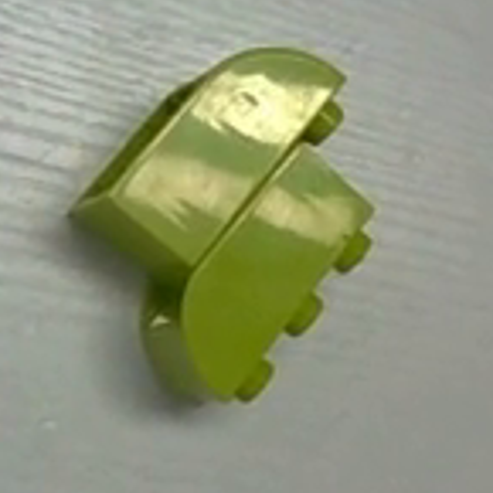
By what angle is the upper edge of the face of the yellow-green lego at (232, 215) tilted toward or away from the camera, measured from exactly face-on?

Away by 5 degrees

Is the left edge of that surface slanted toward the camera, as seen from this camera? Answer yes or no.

Yes

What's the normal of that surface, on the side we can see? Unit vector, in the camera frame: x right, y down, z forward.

(0.28, -0.07, -0.96)

